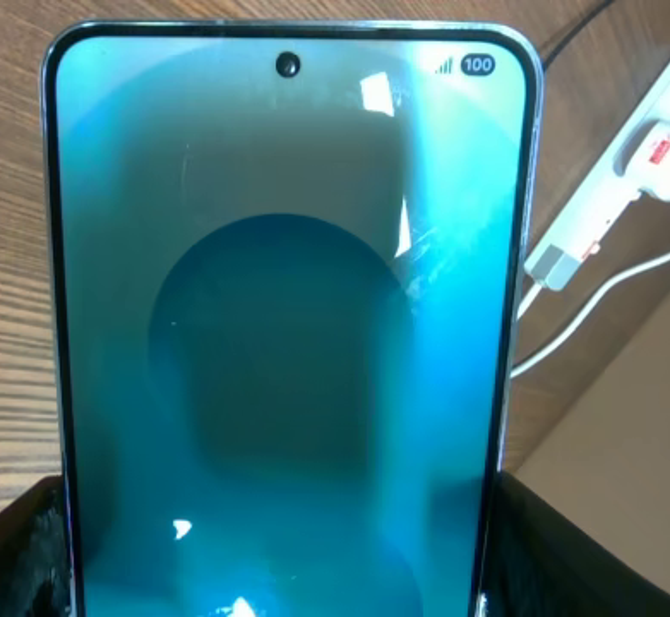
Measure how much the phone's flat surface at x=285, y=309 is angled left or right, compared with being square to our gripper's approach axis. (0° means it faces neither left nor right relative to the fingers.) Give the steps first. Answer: Normal (right, down, forward): (0.07, 0.19, -0.98)
Fingers: (-0.09, -0.44, 0.89)
Result: Left by 2°.
